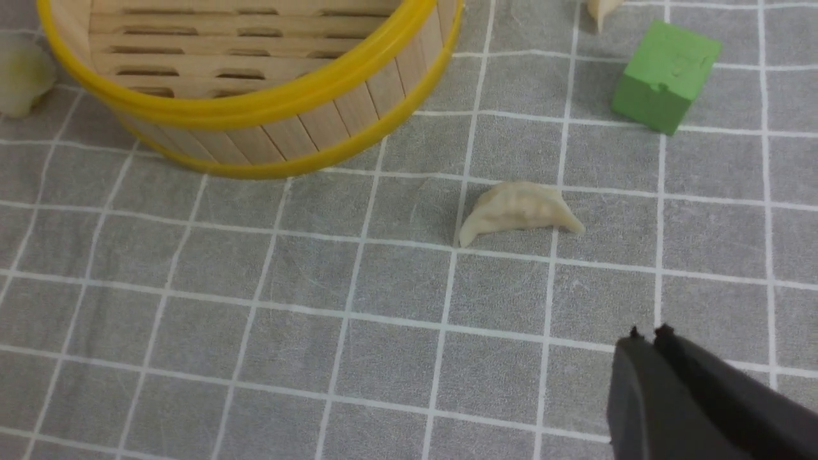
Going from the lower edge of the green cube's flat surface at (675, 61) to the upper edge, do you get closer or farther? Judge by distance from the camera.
farther
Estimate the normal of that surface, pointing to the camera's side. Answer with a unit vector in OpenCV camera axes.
x=-0.16, y=-0.35, z=-0.92
